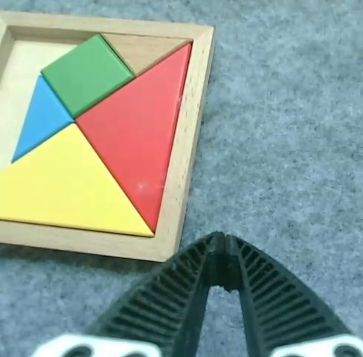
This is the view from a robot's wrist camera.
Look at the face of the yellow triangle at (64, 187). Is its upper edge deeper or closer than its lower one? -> deeper
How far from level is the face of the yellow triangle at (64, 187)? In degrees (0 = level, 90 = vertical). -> 1°
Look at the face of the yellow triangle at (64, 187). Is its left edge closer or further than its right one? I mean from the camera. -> further
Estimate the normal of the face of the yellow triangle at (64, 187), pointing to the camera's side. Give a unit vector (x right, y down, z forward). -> x=-0.21, y=-0.27, z=-0.94
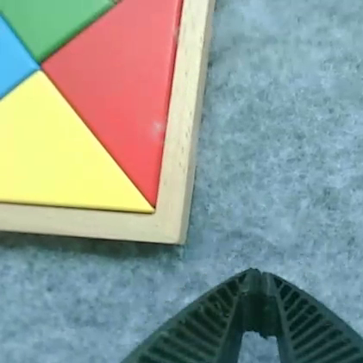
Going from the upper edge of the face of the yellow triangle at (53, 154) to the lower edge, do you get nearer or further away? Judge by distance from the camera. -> nearer
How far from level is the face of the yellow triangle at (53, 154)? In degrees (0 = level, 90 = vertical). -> 1°
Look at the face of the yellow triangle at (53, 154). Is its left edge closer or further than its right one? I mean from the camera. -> further
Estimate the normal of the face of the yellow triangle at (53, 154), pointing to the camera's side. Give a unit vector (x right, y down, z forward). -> x=-0.28, y=-0.19, z=-0.94
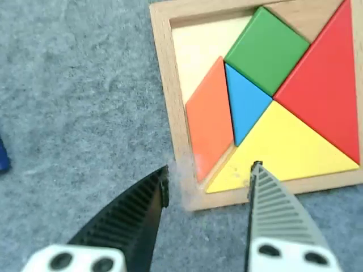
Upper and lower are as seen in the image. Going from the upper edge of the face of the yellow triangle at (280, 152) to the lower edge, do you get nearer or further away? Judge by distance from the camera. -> further away
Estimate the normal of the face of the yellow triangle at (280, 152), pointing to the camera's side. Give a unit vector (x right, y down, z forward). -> x=0.02, y=0.16, z=-0.99
